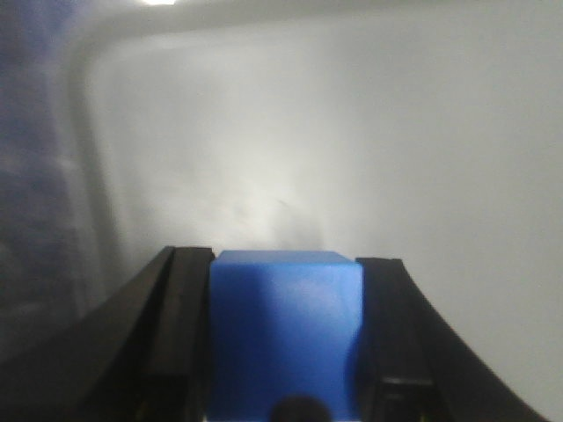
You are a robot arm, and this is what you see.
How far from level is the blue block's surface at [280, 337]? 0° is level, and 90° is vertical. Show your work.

Normal (right, down, forward): x=-0.08, y=0.00, z=-1.00
Up: x=0.12, y=-0.08, z=-0.99
Result: 12 deg

